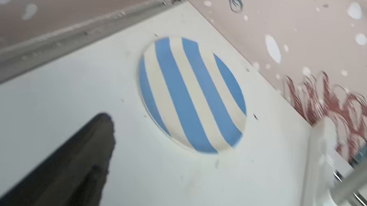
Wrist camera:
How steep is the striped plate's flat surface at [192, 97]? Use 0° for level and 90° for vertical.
1 deg
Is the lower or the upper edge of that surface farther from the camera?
the upper edge
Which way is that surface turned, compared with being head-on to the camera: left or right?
right
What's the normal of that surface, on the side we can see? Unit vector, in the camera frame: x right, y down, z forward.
(0.48, -0.53, -0.70)
